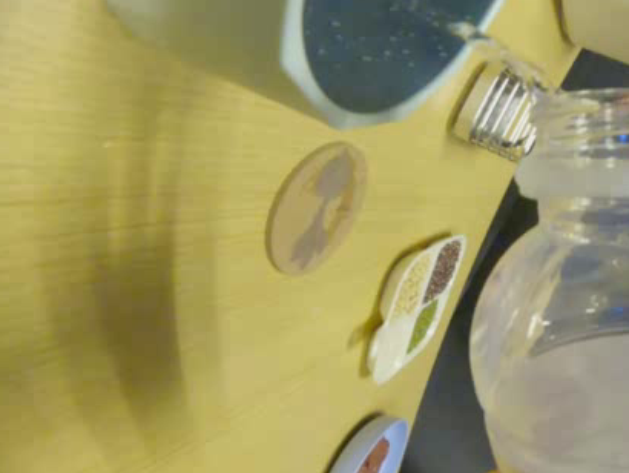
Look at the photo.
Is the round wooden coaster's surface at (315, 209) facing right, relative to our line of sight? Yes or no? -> yes
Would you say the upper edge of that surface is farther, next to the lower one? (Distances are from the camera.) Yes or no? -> no
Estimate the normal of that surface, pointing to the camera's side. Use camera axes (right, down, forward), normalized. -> [0.75, 0.36, -0.55]
